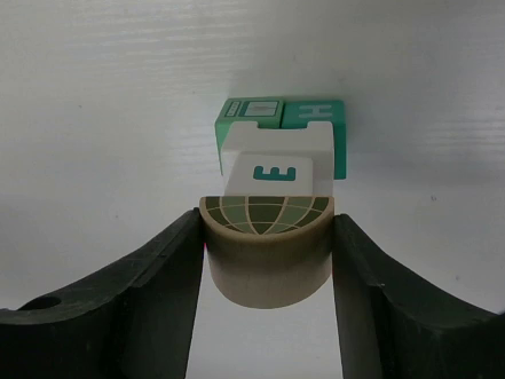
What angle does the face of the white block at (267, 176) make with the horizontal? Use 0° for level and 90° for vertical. 89 degrees
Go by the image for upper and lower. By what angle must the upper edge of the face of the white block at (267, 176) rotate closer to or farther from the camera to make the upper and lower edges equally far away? Turn it 58 degrees closer to the camera
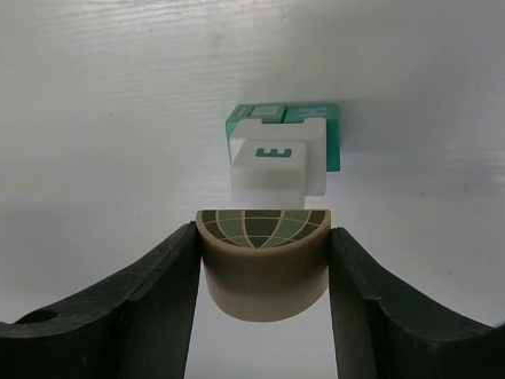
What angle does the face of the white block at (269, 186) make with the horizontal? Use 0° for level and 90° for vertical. 5 degrees
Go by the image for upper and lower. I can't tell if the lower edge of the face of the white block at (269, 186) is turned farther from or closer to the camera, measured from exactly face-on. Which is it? Farther
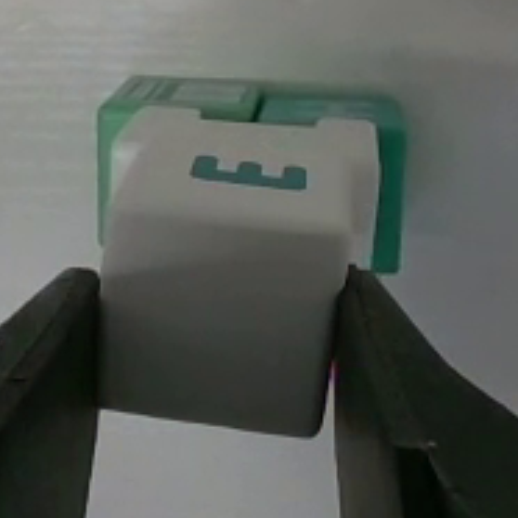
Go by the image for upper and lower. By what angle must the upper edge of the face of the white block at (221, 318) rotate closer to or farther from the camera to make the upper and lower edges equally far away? Turn it 20 degrees farther from the camera
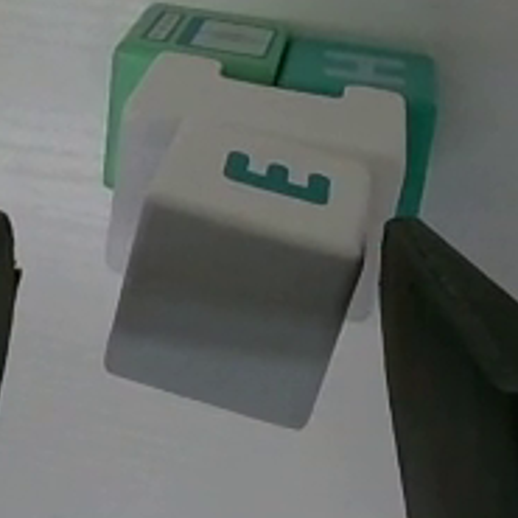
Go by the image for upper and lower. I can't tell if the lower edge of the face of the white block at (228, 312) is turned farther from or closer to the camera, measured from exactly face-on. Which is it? Farther
